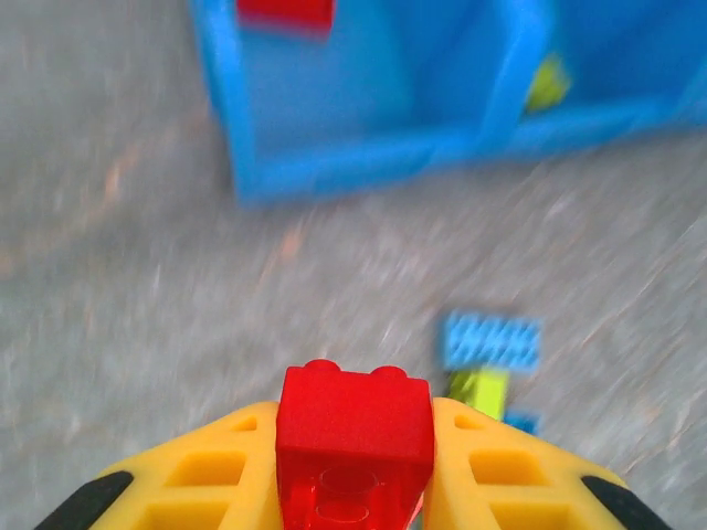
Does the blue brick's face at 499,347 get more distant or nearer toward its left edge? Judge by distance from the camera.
Nearer.

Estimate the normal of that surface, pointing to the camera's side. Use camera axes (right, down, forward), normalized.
(0.23, -0.21, -0.95)

